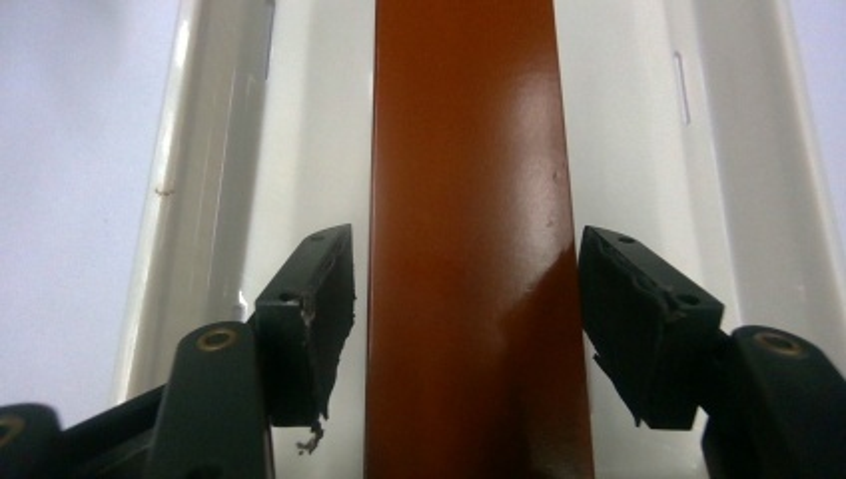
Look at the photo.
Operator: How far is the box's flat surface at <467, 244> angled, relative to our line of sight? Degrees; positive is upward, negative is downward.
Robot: 10
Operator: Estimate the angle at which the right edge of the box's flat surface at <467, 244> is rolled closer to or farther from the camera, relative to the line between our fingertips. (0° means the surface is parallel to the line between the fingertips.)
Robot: 3 degrees farther
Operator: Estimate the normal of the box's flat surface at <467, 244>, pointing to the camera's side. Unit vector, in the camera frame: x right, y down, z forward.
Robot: (0.06, -0.19, -0.98)
